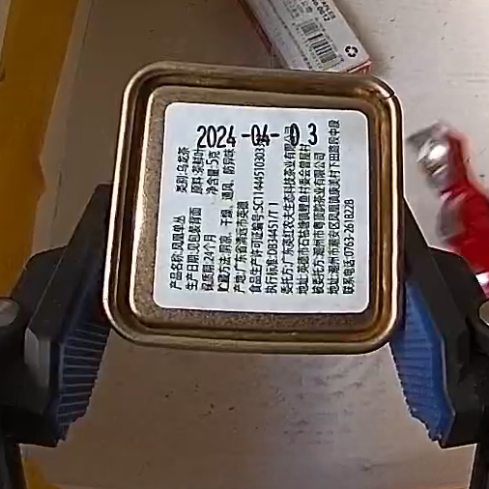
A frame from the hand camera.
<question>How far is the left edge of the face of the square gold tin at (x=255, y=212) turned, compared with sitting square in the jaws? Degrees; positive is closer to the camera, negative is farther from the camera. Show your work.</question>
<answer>Normal (right, down, forward): x=0.03, y=-0.04, z=-1.00
Line between the fingertips: x=1.00, y=0.00, z=0.01
Result: 1</answer>
